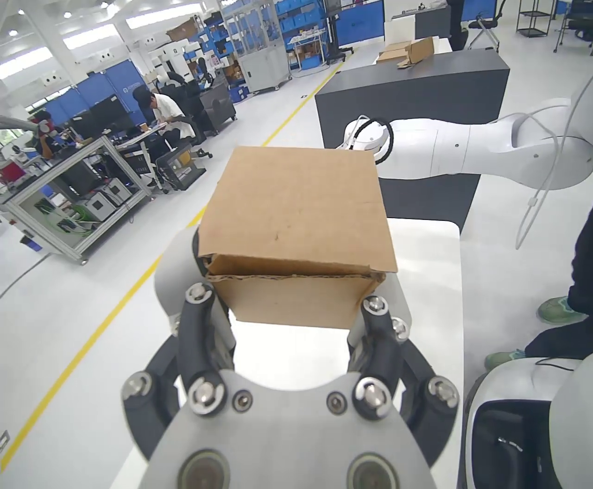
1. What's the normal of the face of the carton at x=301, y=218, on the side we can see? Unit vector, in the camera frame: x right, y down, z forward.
(0.00, -0.59, -0.81)
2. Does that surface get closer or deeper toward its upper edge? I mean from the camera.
deeper
